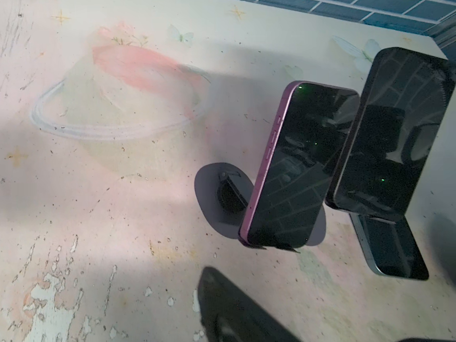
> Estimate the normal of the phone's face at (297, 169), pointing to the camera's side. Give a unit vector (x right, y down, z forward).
(0.58, 0.34, -0.74)
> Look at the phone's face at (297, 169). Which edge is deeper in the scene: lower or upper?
lower
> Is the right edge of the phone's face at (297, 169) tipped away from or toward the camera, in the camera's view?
away
